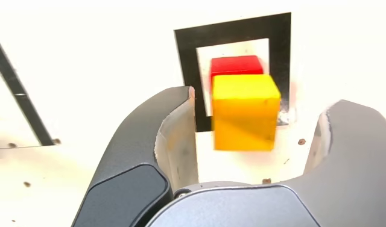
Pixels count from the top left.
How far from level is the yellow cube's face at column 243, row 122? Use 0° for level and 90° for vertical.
2 deg

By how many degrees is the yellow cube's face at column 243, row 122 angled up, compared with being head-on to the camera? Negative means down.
-33

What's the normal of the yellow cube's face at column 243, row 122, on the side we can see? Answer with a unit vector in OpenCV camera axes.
[-0.11, 0.51, -0.86]

